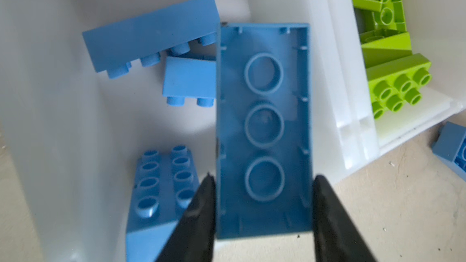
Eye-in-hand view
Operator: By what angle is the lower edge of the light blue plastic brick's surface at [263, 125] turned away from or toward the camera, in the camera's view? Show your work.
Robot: Normal (right, down, forward): [0.03, 0.24, -0.97]
Result: Away by 13°.
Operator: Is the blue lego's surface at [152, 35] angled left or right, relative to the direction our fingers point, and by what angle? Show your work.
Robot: Normal (right, down, forward): [0.24, 0.36, -0.90]
Fingers: [0.08, -0.71, 0.70]
Result: Right by 21°.
